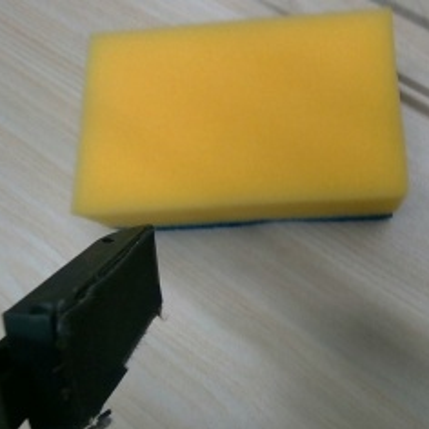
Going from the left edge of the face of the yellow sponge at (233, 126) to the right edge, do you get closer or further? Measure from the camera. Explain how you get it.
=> Normal (right, down, forward): [-0.26, -0.22, -0.94]
Result: closer
